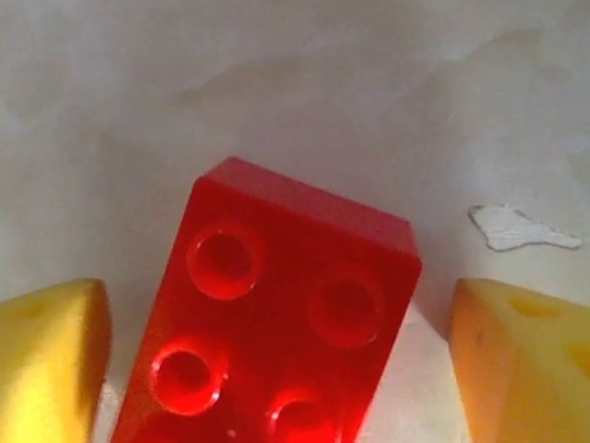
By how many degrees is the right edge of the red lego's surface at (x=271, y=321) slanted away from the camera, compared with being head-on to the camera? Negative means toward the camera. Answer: -5
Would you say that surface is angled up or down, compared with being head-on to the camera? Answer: Down
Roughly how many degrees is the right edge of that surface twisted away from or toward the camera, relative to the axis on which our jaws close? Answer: 4 deg toward the camera
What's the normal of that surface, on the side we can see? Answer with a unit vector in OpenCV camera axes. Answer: x=-0.04, y=0.25, z=-0.97
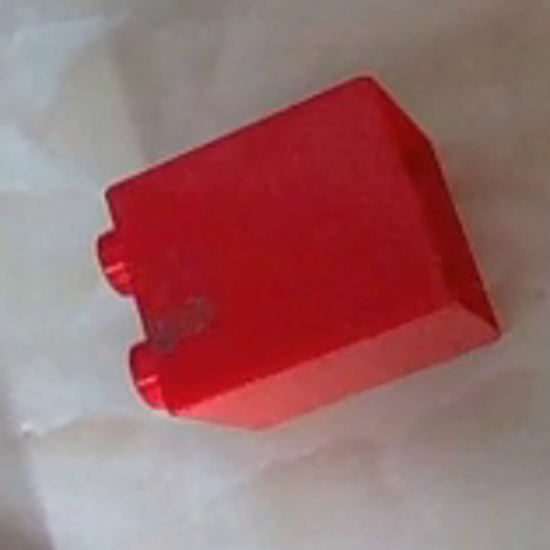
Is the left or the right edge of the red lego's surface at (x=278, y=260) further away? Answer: The left edge
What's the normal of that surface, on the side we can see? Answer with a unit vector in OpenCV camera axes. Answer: x=-0.32, y=-0.16, z=-0.93
